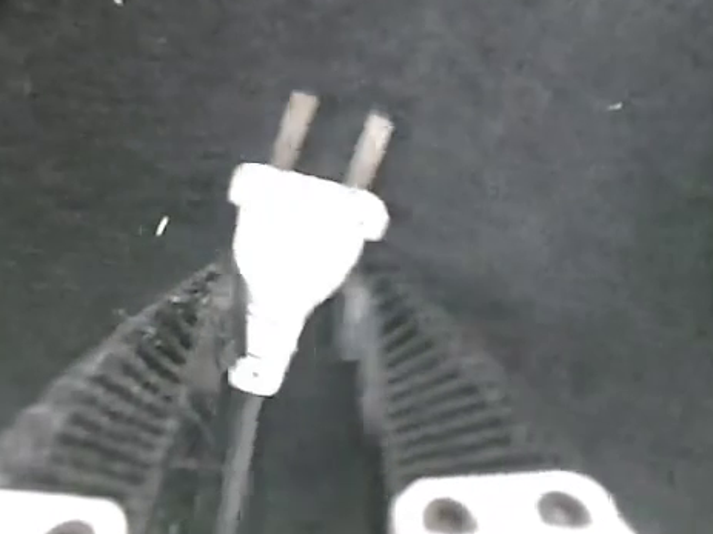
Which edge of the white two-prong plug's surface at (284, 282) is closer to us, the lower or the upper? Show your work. Normal (right, down, forward): (0.09, 0.30, -0.95)
Result: Upper.
